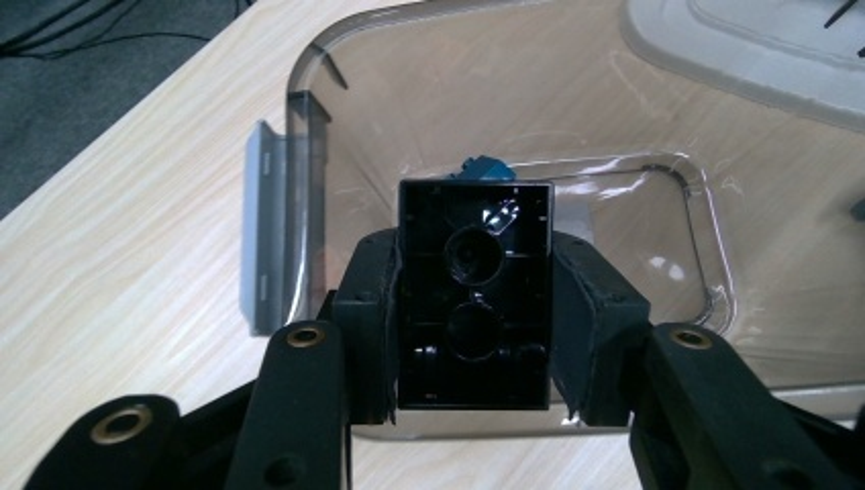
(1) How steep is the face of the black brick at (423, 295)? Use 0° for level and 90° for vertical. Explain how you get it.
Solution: Normal (right, down, forward): (-0.03, -0.04, -1.00)
Up: (-0.11, -0.25, -0.96)
Result: 13°
